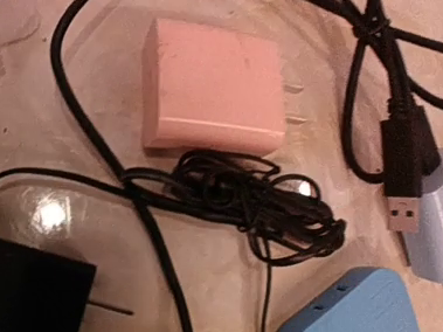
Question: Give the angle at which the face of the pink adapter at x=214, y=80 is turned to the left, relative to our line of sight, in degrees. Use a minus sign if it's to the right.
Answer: -21

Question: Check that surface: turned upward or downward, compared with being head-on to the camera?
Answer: up

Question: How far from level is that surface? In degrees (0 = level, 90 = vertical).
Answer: 1 degree

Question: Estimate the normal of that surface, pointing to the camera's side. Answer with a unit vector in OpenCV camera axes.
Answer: [0.36, -0.20, -0.91]

